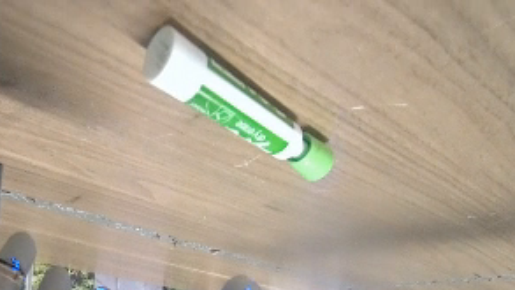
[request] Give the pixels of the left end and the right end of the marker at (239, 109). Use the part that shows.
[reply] (147, 47) and (330, 169)
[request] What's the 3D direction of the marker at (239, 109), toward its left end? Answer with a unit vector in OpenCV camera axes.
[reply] x=-0.59, y=-0.34, z=-0.73
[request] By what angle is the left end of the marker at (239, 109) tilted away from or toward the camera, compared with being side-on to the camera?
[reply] Toward by 46°
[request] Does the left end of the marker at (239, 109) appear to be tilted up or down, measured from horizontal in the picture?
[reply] Up
